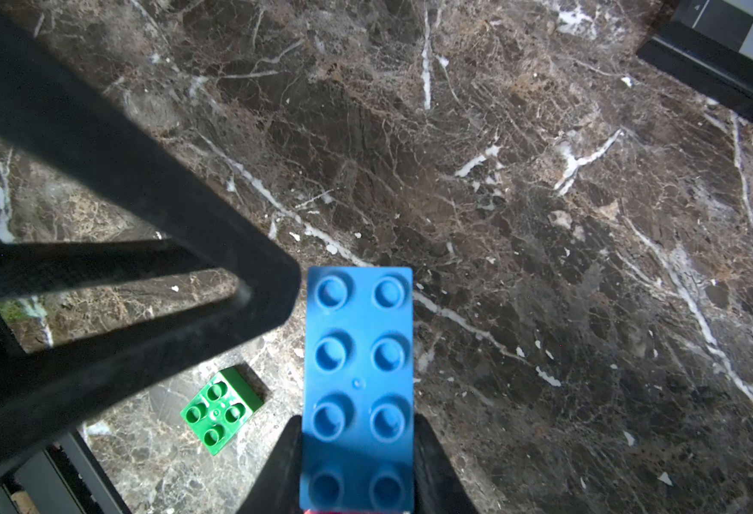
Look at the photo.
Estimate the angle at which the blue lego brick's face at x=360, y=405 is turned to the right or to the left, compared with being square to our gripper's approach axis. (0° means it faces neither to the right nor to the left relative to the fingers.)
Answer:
Left by 4 degrees
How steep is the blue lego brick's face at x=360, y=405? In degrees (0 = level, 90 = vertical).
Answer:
4 degrees
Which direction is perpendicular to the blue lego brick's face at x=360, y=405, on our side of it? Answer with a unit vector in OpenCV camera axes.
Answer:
x=0.02, y=-0.16, z=-0.99
